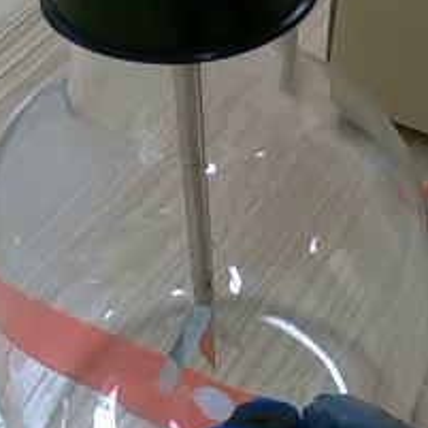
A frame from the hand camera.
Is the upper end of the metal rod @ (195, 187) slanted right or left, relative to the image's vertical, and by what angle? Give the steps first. Ends: upper (185, 64); lower (204, 303)
Result: left by 4°
